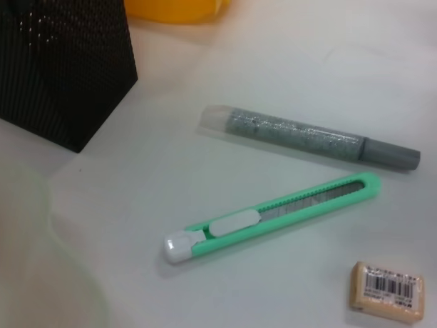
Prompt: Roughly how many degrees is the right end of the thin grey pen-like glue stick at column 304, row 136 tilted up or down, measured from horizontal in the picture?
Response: down by 13°

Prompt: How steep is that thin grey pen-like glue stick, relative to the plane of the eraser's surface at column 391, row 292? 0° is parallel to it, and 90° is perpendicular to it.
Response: 1°

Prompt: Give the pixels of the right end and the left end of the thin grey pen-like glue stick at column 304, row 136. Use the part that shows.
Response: column 419, row 162 and column 202, row 113

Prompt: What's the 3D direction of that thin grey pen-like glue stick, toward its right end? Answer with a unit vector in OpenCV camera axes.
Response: x=0.96, y=0.24, z=-0.17

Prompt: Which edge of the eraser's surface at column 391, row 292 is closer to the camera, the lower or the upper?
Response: lower

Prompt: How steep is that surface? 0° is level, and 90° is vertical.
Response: 1°

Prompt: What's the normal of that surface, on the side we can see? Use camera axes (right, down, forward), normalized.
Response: x=0.02, y=-0.54, z=-0.84

